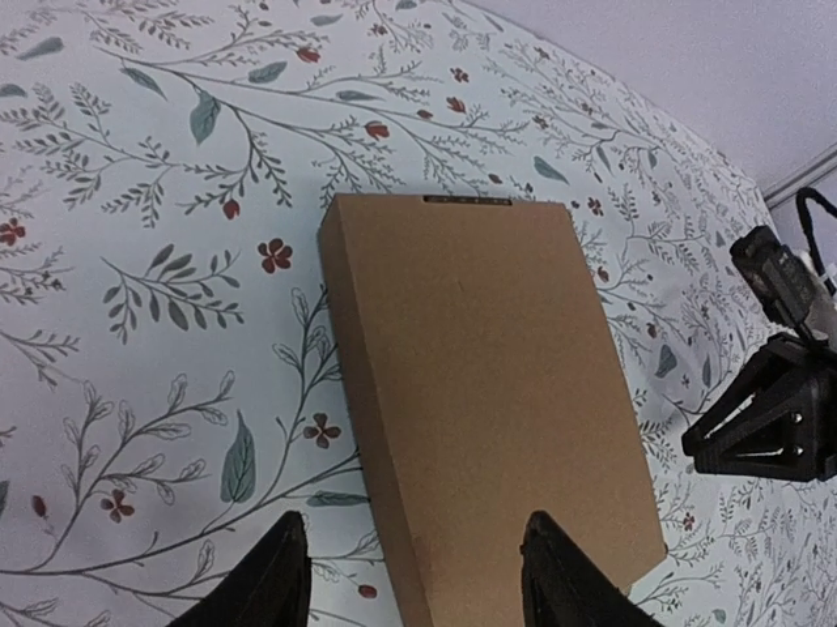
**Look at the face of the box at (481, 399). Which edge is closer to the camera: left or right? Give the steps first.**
Normal (right, down, forward): x=0.39, y=-0.35, z=-0.85
Result: the left edge

